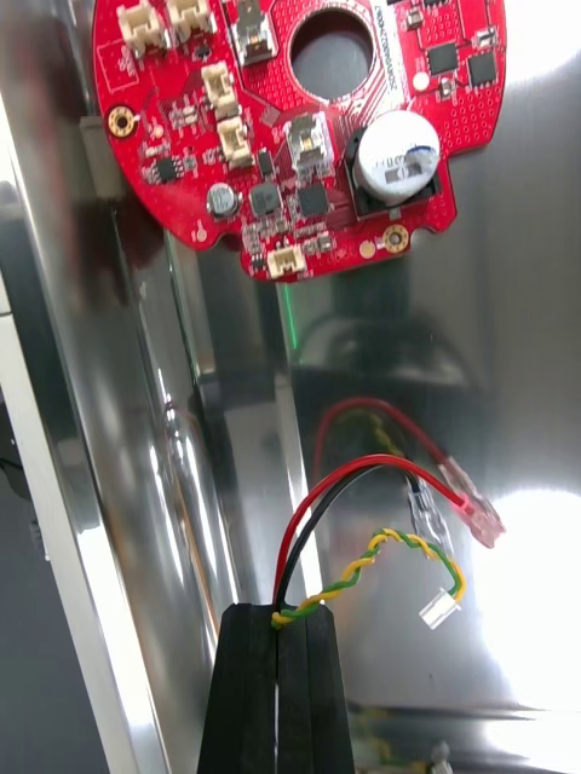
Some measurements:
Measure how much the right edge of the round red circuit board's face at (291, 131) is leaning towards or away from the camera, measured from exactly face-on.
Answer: 1° towards
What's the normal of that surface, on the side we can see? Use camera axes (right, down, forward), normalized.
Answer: [-0.02, 0.22, -0.98]
